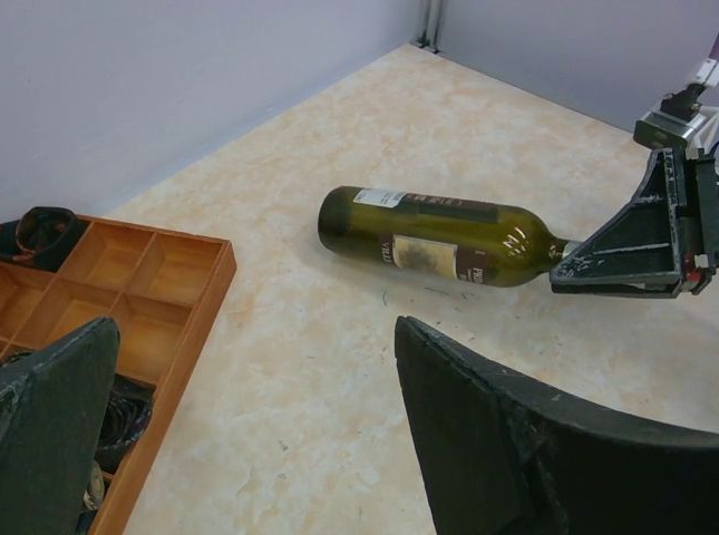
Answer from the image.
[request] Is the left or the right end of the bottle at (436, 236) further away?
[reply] left
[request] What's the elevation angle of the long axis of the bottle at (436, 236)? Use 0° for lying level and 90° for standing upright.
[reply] 11°
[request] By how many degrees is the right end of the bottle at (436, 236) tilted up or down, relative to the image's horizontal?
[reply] 11° down
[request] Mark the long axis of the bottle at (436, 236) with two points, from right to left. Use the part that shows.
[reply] (574, 261) and (319, 214)
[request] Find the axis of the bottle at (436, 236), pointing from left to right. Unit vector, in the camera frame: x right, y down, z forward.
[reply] x=0.90, y=0.22, z=-0.37
